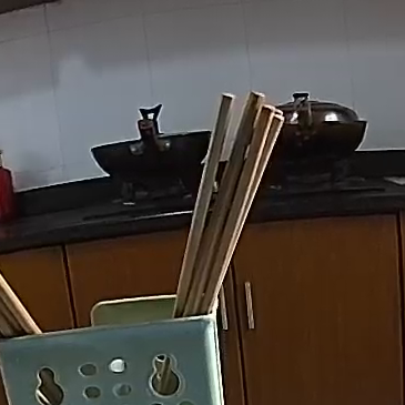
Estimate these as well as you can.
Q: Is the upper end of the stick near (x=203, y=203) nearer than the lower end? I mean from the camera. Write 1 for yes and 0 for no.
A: 1
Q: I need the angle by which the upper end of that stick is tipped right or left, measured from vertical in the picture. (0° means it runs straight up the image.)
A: 13 deg right
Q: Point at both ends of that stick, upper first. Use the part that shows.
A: (x=229, y=94) and (x=178, y=312)
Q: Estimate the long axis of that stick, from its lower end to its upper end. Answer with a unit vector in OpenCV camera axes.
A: [0.20, -0.92, -0.35]
